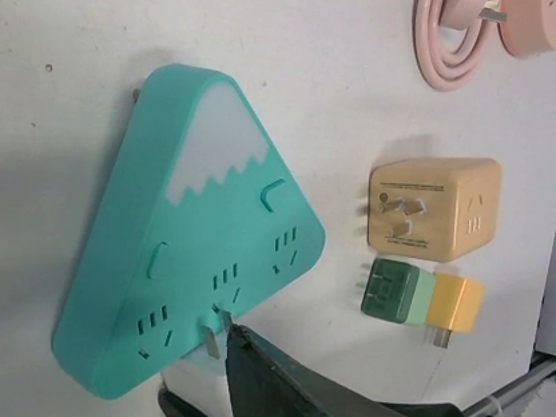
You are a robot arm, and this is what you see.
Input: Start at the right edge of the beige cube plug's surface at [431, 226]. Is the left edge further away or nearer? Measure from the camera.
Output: further away
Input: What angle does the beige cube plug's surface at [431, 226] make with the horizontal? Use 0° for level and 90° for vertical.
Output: 89°
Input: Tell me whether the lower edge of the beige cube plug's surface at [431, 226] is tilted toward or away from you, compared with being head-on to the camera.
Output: away
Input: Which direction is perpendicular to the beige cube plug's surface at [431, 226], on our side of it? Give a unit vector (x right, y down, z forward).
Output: (-0.62, 0.16, -0.77)
